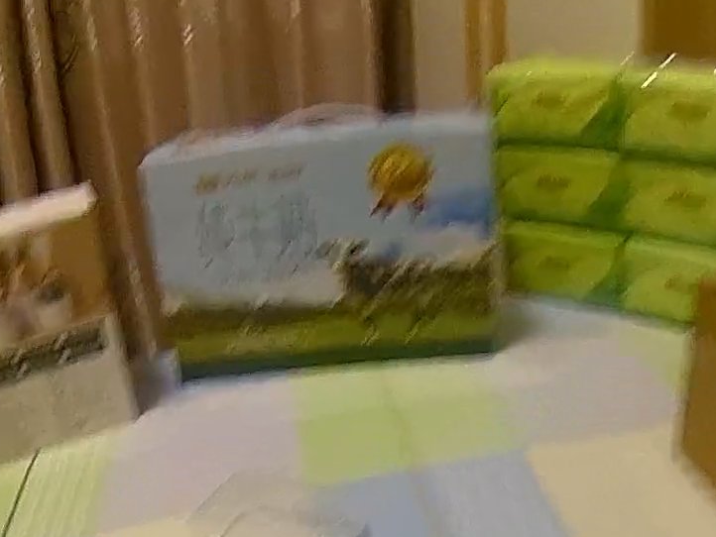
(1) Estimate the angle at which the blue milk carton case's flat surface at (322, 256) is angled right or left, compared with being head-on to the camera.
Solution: Left by 3 degrees.
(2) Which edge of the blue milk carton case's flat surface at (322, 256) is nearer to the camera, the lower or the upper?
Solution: The upper edge.
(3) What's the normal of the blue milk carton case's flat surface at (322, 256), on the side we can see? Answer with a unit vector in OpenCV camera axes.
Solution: (-0.01, 0.27, -0.96)
